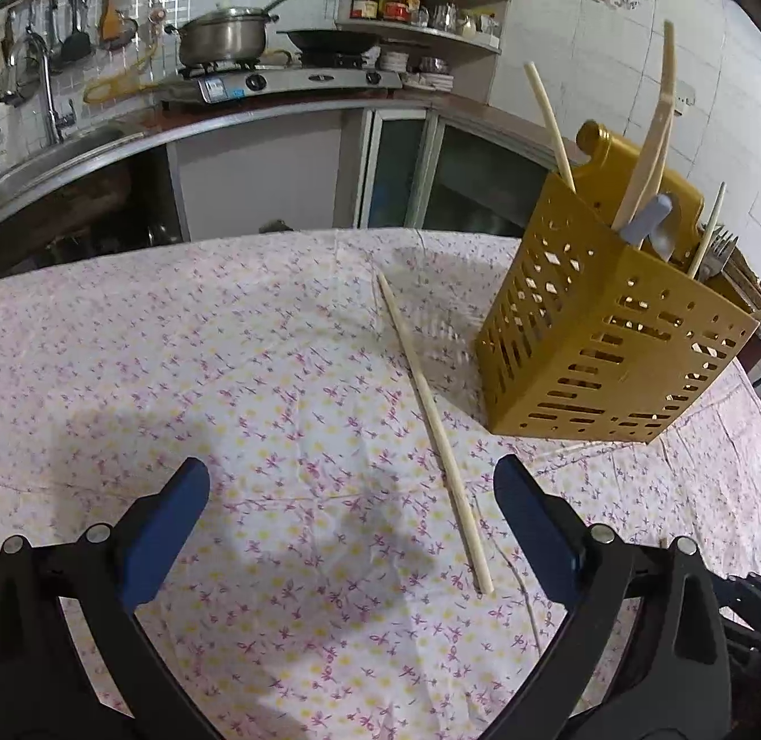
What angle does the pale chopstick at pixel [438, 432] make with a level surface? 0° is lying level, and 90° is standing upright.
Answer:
0°
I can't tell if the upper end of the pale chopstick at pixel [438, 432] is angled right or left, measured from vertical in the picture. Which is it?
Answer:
Left
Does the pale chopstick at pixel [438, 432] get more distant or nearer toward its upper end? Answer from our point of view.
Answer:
More distant
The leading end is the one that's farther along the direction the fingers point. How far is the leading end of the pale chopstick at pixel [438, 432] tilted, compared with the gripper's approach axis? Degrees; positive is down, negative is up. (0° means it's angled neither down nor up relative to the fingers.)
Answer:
-38
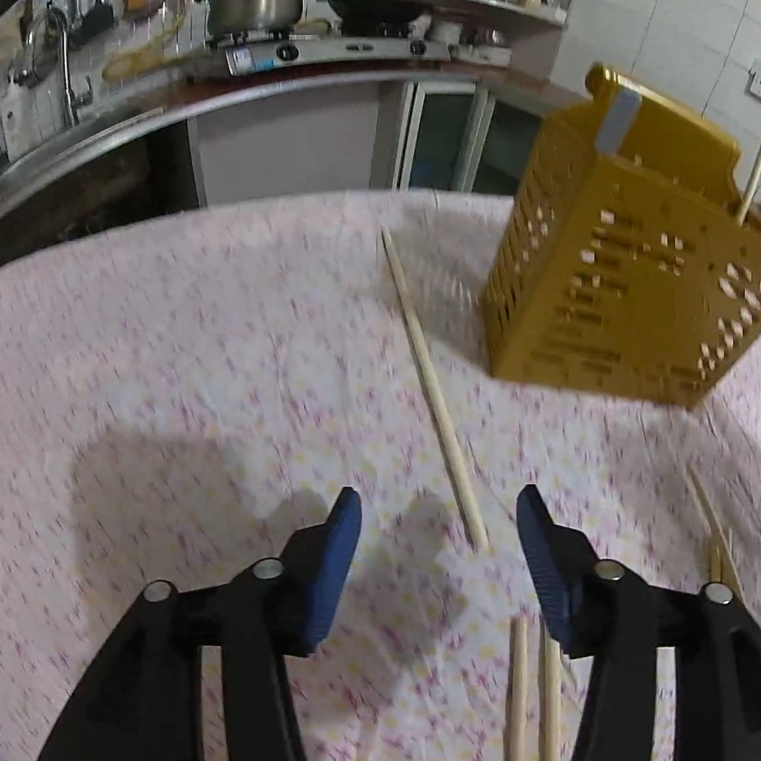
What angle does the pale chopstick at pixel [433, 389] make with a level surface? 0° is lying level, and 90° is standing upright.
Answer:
0°
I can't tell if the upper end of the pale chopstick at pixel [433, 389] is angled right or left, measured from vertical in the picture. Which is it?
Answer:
Left
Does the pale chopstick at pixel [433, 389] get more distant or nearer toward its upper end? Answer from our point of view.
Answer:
More distant
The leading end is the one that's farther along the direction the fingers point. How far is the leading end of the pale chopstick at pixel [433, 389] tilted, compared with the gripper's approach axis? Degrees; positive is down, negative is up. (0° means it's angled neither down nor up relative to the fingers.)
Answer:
-44
